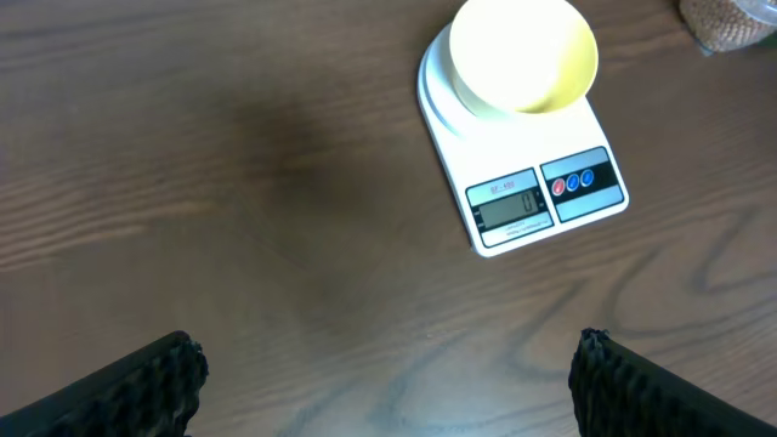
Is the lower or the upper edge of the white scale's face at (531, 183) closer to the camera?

Lower.

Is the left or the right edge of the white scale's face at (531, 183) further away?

Right.

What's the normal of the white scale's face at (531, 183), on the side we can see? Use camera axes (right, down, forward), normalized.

x=0.08, y=-0.16, z=-0.98

